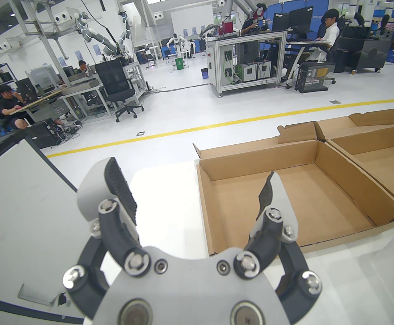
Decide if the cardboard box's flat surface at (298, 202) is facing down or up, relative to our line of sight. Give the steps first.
Normal (right, down, forward): x=-0.16, y=-0.77, z=-0.62
Result: up

